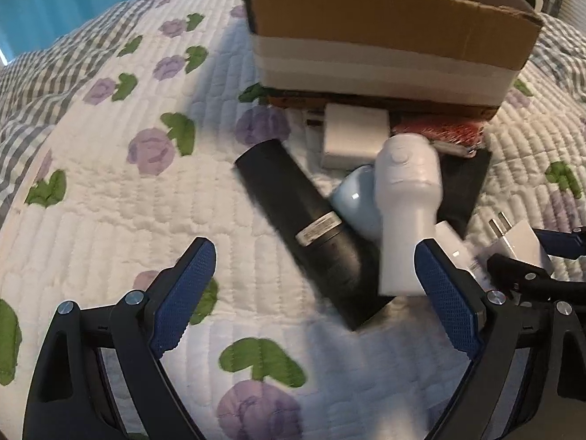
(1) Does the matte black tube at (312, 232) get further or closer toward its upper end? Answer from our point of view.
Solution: Further.
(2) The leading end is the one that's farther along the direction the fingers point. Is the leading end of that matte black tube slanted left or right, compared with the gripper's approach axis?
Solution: Left.
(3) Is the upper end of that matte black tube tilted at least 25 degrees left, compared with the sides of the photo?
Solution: Yes.
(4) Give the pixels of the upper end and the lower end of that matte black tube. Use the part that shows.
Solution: (250, 148) and (377, 313)
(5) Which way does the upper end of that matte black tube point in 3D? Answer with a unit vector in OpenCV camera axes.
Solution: x=-0.56, y=-0.77, z=0.31
